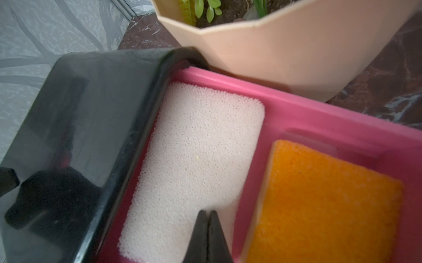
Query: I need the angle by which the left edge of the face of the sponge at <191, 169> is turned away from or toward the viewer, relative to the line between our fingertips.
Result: 4 degrees away
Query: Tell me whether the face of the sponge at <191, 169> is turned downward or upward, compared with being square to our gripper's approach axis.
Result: up
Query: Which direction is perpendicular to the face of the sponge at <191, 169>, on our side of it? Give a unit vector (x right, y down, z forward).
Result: [-0.05, -0.23, -0.97]
